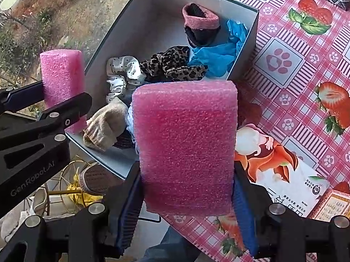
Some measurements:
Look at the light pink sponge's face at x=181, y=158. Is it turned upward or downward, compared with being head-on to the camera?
down
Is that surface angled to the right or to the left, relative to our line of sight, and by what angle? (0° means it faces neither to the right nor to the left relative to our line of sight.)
left by 5°
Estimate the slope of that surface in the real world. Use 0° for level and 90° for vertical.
25°
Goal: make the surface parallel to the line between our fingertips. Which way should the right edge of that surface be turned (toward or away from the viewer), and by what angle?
turn it away from the viewer by 3°
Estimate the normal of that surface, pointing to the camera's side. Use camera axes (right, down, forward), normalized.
[-0.11, 0.31, -0.95]
